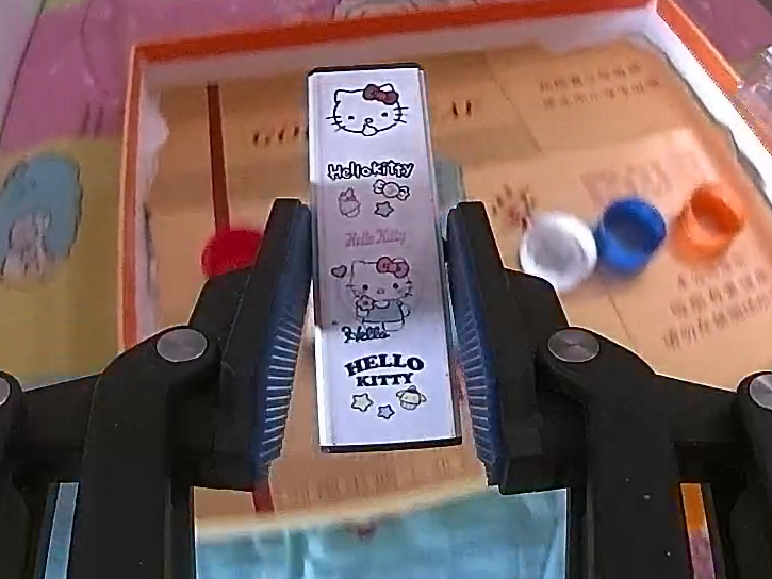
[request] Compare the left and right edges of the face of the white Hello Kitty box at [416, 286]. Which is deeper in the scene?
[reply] The right edge.
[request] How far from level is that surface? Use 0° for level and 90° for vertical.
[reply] 18 degrees.
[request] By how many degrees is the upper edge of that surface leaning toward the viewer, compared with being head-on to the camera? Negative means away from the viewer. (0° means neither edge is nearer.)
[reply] -13
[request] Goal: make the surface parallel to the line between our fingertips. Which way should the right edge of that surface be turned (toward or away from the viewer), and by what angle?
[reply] Turn it 6 degrees toward the viewer.
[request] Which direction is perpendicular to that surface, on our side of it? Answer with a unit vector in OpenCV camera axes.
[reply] x=0.13, y=-0.22, z=-0.97
